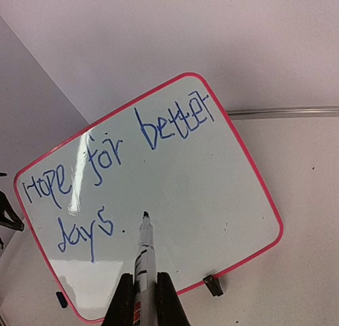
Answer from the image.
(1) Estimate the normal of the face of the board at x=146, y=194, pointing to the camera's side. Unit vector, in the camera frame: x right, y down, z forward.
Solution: (-0.05, -0.09, -0.99)
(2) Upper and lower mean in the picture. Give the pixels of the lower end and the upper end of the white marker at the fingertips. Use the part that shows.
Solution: x=144, y=325 and x=147, y=212
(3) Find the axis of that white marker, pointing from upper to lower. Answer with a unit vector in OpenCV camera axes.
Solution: (0.08, 0.27, -0.96)
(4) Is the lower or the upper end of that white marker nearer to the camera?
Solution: lower
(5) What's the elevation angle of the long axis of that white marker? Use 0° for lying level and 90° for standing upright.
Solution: 25°
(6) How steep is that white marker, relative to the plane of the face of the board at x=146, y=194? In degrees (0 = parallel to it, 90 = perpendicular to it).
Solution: 68°
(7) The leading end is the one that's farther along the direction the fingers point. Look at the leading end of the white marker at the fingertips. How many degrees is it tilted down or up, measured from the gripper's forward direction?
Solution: 11° down
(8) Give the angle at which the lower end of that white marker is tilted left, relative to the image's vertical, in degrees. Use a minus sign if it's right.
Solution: 2
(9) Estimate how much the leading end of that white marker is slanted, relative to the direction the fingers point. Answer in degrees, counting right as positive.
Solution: 1
